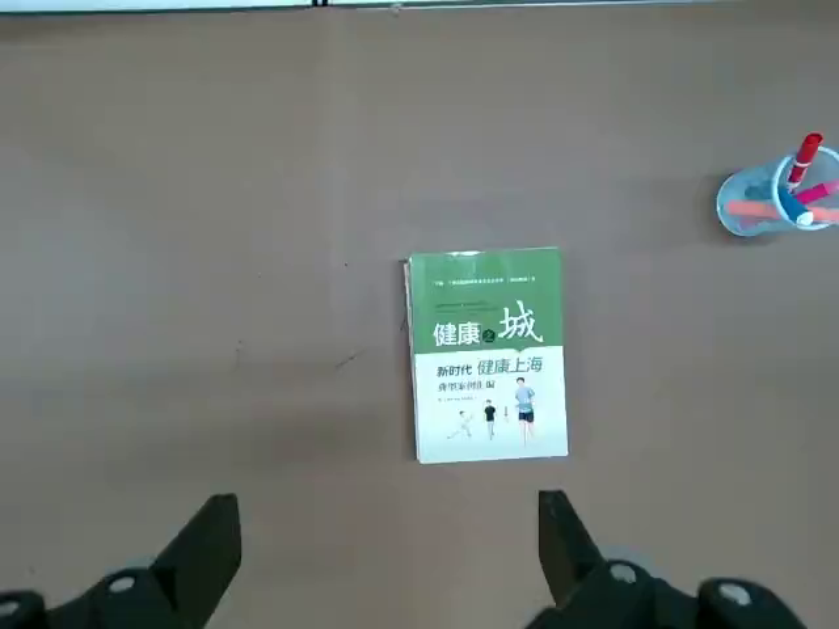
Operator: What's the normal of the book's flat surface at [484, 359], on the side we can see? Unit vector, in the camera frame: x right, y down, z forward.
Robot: [0.05, 0.03, -1.00]
